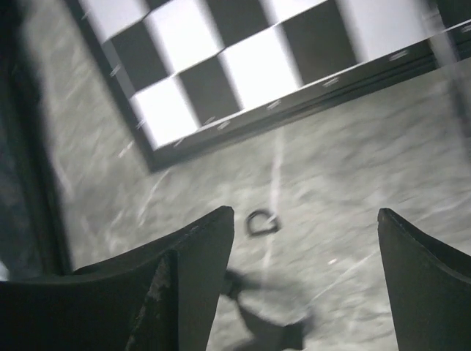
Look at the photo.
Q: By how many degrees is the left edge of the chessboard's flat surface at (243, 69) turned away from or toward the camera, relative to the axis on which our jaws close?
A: Away from the camera by 12 degrees.
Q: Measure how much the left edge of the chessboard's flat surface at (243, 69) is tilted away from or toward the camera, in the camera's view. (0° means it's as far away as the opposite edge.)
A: Away from the camera by 25 degrees.
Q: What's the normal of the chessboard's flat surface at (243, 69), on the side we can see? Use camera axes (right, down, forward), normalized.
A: x=-0.44, y=0.31, z=-0.84
